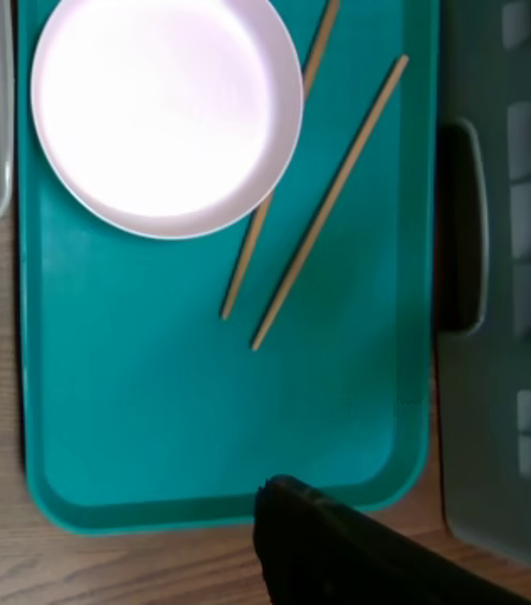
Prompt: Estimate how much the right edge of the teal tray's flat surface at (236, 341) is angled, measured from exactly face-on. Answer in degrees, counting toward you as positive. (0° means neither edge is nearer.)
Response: -31

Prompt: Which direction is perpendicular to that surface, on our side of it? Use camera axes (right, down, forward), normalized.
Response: (0.55, 0.06, -0.84)

